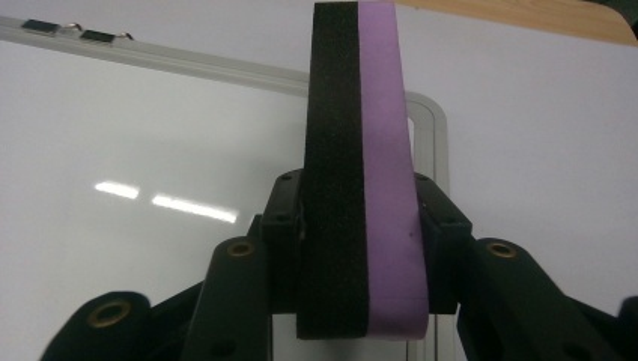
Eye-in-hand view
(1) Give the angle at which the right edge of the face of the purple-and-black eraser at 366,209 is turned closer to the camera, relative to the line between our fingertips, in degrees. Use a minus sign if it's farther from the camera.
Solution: 0
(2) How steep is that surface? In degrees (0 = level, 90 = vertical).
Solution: 6 deg
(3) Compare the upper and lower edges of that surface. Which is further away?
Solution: upper
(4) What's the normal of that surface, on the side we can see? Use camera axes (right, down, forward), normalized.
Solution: [0.02, -0.47, -0.88]
